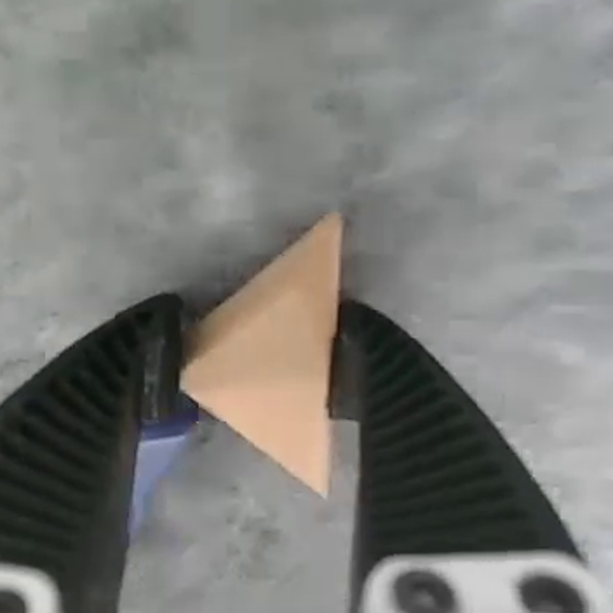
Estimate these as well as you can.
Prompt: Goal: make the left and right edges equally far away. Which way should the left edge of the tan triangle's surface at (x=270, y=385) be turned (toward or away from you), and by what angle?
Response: Turn it away from me by 3 degrees

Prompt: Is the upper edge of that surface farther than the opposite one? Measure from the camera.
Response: No

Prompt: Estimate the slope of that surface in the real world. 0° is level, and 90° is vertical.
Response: 6 degrees

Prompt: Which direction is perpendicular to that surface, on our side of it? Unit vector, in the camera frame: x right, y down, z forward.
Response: x=0.09, y=0.51, z=-0.86

